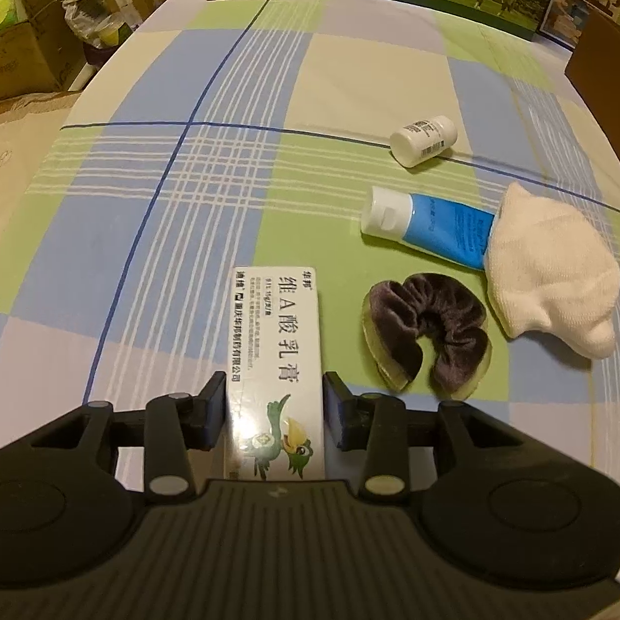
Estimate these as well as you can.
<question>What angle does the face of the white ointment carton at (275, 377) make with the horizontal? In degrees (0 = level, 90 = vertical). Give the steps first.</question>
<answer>Normal (right, down, forward): x=0.08, y=-0.42, z=-0.90
Up: x=0.07, y=-0.37, z=-0.93
Result: 3°</answer>
